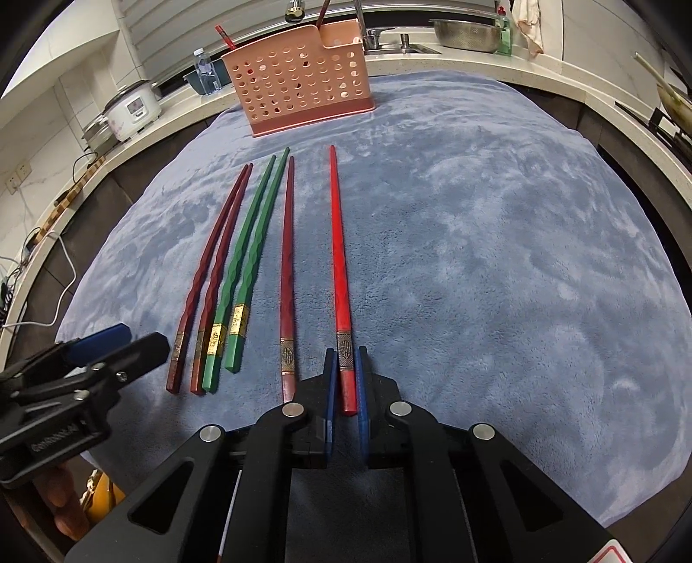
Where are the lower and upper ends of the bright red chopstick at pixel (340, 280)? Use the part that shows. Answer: (350, 416) and (332, 145)
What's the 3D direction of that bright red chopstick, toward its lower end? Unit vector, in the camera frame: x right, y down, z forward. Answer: [0.07, 0.79, -0.61]
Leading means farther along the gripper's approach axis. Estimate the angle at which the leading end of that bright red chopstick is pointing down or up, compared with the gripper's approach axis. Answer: 39 degrees up
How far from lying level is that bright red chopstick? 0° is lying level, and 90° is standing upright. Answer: 2 degrees
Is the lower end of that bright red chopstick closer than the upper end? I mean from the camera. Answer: Yep
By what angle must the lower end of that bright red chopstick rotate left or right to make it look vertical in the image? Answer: Turn it 4 degrees left
